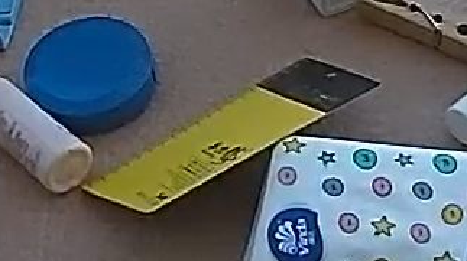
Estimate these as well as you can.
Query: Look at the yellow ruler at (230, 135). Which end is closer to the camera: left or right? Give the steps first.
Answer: Ends: left (96, 209); right (363, 59)
Axis, right to left (right, down, forward): x=-0.83, y=0.46, z=-0.31
Result: Left.
